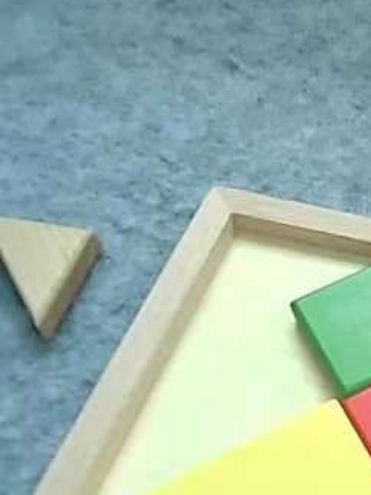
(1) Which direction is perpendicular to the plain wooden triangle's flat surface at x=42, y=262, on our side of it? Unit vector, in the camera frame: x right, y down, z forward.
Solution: (-0.26, -0.63, -0.73)
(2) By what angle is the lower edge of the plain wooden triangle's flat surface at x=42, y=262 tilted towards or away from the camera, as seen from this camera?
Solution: 41° towards the camera
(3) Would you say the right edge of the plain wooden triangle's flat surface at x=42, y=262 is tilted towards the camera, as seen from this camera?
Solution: yes
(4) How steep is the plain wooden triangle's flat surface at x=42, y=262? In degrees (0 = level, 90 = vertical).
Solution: 2°
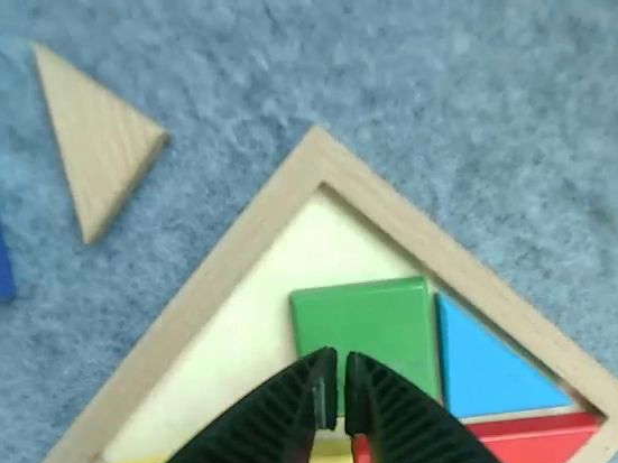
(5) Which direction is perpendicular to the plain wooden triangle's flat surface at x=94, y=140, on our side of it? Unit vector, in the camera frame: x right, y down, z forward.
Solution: (-0.04, 0.11, -0.99)
